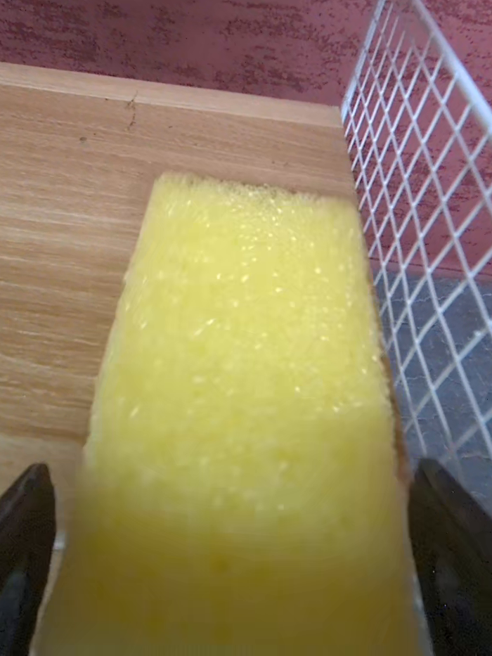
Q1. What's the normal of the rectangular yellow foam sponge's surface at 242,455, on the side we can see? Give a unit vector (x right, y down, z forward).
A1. [0.16, -0.56, -0.81]

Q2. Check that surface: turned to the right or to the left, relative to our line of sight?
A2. To the right.

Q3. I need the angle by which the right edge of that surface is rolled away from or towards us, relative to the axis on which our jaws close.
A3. 7 degrees away from us.

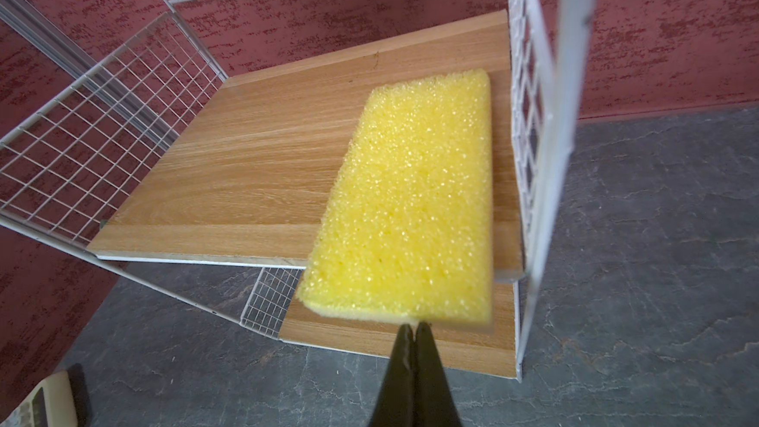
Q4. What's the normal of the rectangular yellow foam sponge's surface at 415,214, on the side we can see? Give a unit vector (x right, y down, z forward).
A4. [-0.33, -0.51, -0.80]

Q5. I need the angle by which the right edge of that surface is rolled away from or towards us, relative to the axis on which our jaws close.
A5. 15 degrees towards us.

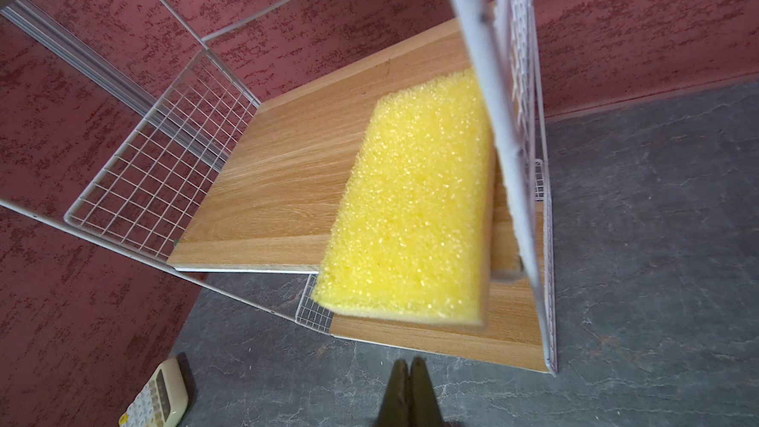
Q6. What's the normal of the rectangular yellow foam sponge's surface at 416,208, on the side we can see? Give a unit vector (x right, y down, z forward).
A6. [-0.50, -0.49, -0.72]

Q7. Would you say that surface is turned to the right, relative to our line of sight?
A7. No.

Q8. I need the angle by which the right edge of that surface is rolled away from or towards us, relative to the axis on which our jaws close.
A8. 26 degrees towards us.

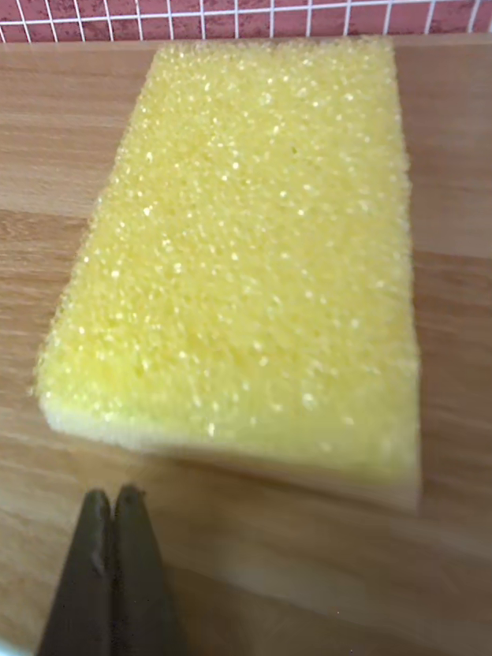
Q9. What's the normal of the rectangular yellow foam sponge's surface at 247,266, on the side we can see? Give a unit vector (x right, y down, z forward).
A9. [0.03, -0.52, -0.85]

